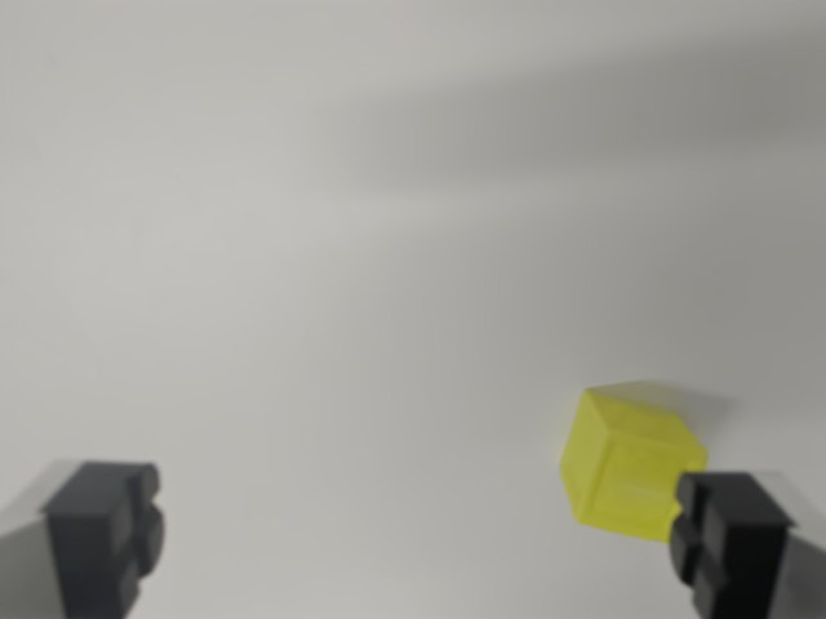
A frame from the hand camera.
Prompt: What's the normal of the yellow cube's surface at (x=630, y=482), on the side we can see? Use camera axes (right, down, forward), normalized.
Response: [-0.06, 0.26, -0.96]

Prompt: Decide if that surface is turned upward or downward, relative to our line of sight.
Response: Down.

